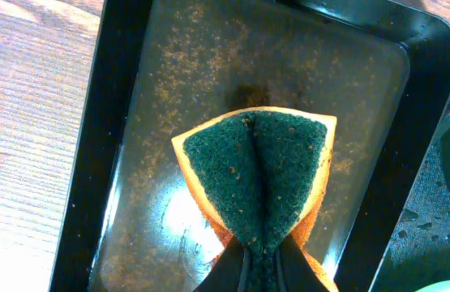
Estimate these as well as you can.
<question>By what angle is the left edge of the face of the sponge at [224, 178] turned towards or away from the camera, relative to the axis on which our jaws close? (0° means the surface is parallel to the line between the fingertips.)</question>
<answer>2° away from the camera</answer>
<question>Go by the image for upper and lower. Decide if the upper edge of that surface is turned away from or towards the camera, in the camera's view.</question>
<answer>away from the camera</answer>
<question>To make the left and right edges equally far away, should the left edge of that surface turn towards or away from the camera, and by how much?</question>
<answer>turn it 9° towards the camera</answer>
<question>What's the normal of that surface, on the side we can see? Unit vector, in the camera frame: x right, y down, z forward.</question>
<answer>(-0.15, -0.40, -0.90)</answer>
